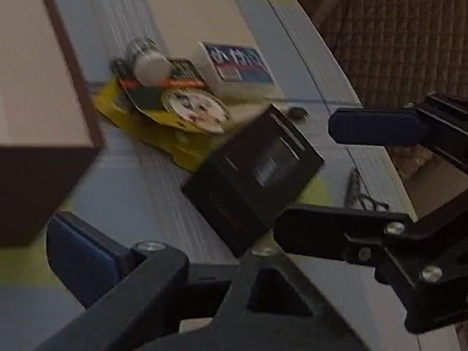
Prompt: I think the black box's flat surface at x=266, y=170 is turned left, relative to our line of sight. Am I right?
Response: No

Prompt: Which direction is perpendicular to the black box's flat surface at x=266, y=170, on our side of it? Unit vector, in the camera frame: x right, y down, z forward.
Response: x=0.55, y=-0.55, z=-0.62

